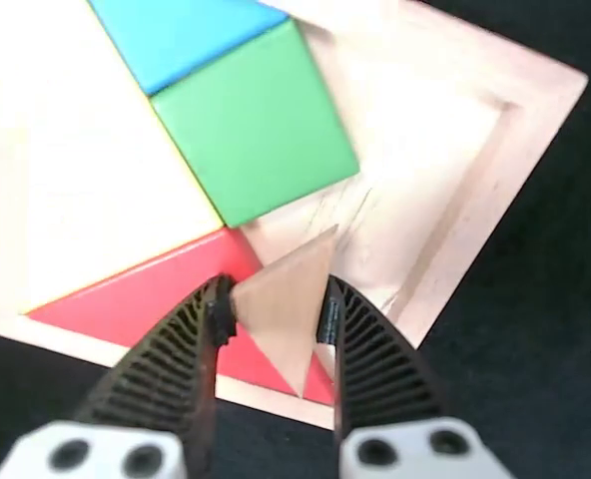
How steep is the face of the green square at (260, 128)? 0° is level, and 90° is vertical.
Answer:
2 deg
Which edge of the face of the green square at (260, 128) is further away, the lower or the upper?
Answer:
Lower
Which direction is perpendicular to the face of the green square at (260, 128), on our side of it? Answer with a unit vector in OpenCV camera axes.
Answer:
x=-0.04, y=0.47, z=-0.88
